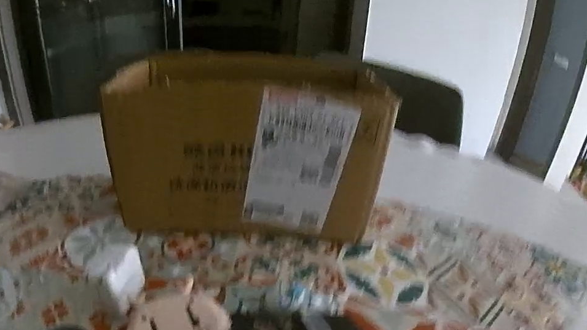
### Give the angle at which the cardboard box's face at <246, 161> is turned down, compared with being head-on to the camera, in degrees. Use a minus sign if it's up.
24

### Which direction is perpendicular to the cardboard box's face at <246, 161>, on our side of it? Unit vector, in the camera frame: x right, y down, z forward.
[0.03, 0.42, -0.91]

